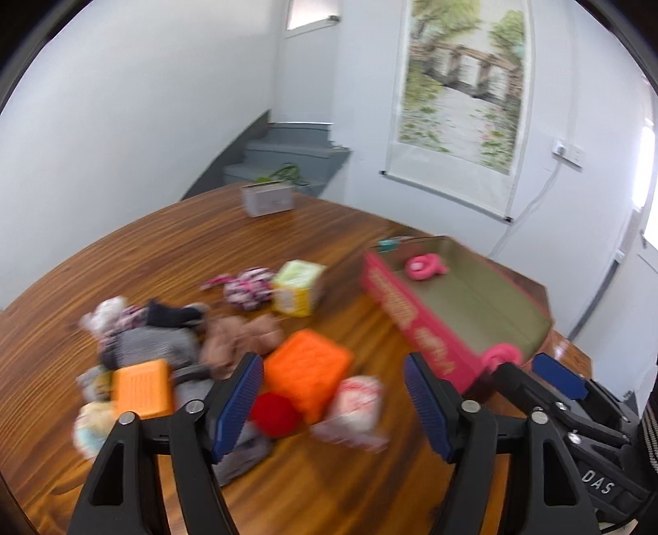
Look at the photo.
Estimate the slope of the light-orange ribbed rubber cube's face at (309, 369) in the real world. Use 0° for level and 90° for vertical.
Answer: 1 deg
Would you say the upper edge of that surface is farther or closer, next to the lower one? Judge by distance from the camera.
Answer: farther
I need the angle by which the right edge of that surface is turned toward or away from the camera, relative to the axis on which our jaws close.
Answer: away by 2 deg
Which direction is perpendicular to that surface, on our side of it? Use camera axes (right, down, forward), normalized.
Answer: (0.05, -0.82, -0.58)
